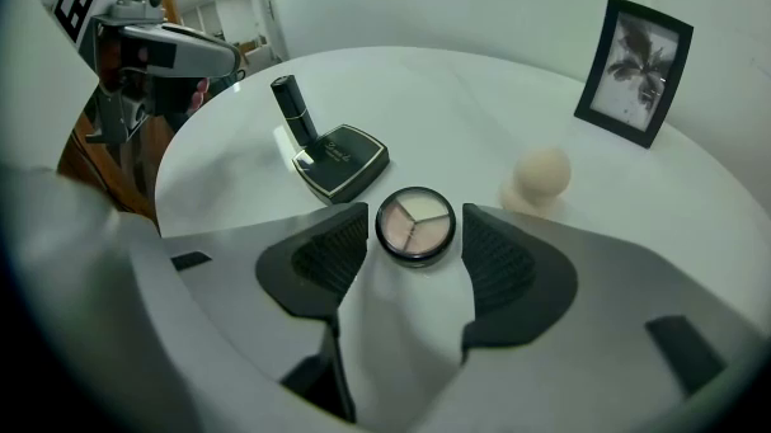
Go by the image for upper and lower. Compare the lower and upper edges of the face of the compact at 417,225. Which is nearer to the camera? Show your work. Normal (right, down, forward): (-0.19, -0.39, -0.90)
Result: The lower edge.
